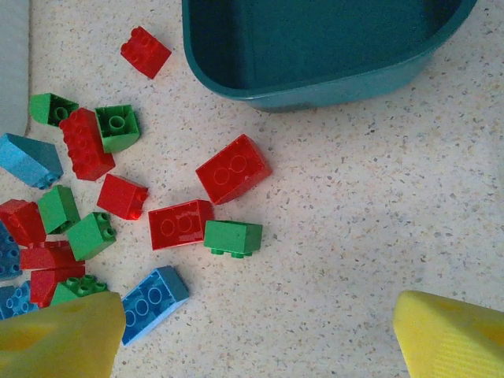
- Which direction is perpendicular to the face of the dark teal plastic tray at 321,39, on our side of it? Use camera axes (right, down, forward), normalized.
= [-0.36, -0.10, -0.93]
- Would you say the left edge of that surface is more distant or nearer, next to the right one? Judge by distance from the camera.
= more distant
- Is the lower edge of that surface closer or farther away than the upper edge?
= closer
